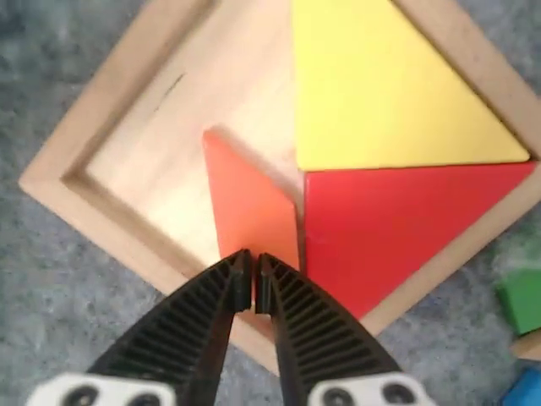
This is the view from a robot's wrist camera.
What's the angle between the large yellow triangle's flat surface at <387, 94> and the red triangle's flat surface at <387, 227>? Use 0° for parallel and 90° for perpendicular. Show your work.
Normal (right, down, forward): (-0.03, 0.30, -0.95)
Other normal: (-0.01, 0.31, -0.95)
Result: 1°
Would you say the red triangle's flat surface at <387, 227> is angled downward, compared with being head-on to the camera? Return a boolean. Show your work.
Normal (right, down, forward): (-0.01, 0.31, -0.95)
Result: True
